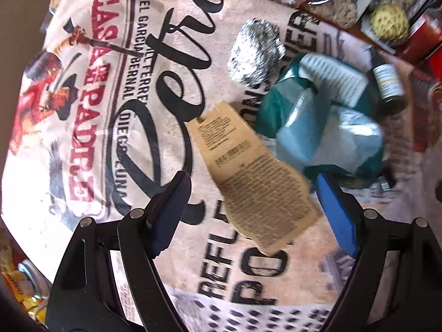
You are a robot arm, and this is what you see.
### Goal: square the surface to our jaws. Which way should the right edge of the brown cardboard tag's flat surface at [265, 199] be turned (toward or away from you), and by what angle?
Turn it 7° away from me

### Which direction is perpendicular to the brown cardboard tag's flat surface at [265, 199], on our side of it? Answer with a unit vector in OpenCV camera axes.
[-0.27, -0.26, -0.93]

